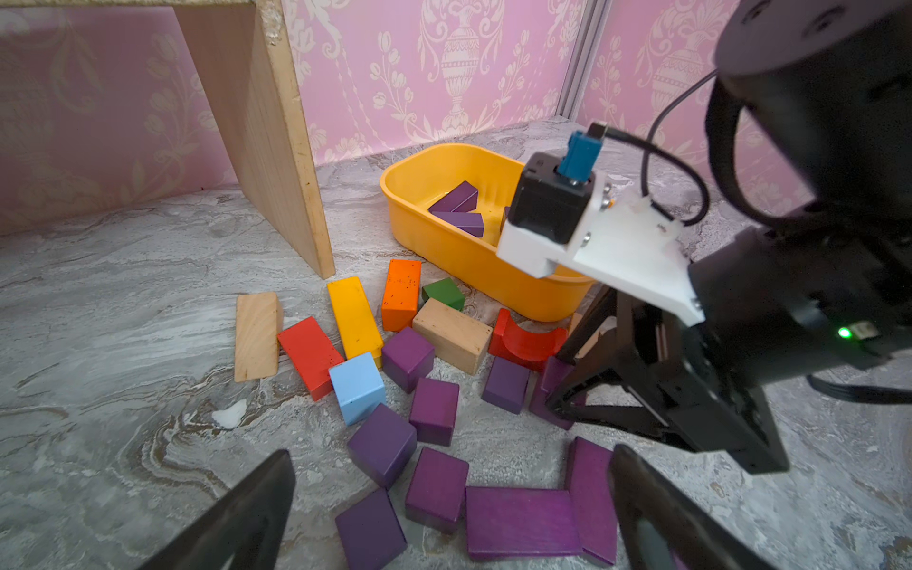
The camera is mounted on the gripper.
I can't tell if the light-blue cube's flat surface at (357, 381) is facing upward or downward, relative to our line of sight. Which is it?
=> up
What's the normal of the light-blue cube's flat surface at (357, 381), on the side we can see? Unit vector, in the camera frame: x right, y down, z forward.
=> [0.12, -0.71, -0.69]
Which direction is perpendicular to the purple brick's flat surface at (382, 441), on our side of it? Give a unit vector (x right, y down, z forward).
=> [0.10, -0.70, -0.70]
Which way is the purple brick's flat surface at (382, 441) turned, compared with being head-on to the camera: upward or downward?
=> up
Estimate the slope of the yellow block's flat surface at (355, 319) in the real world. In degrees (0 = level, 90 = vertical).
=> 1 deg
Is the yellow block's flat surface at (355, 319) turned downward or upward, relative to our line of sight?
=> up
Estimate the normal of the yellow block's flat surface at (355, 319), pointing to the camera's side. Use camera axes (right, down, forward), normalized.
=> [0.10, -0.71, -0.70]
